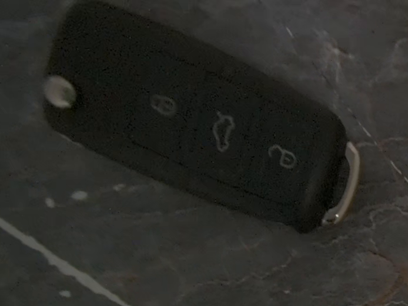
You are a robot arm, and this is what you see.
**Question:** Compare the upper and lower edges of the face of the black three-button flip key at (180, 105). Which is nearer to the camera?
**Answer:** Lower.

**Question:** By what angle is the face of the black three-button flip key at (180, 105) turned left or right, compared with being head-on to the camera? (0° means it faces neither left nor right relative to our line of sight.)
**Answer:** Left by 31 deg.

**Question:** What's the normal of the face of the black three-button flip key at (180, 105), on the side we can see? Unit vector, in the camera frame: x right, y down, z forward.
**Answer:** [-0.47, -0.29, -0.83]

